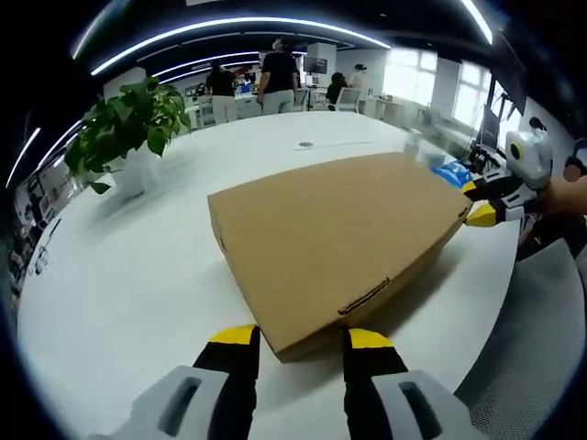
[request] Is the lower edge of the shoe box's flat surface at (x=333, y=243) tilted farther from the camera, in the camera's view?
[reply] No.
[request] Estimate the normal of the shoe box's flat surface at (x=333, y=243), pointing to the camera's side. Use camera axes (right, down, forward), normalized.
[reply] [-0.01, -0.74, -0.67]
